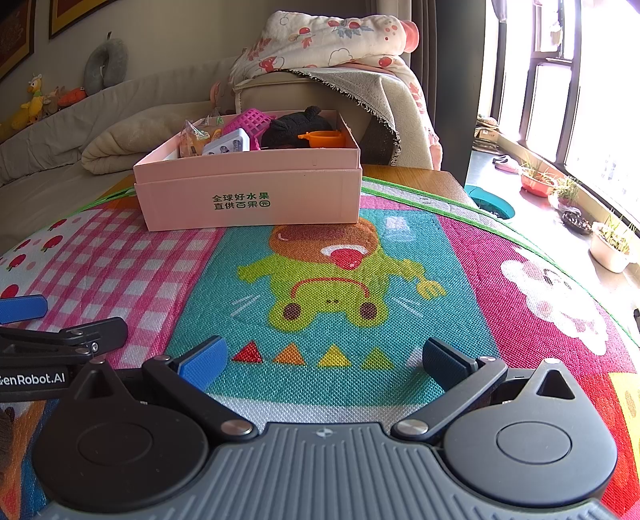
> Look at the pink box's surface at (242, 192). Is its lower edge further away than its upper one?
yes
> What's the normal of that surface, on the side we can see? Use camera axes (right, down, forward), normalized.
x=0.03, y=0.60, z=-0.80
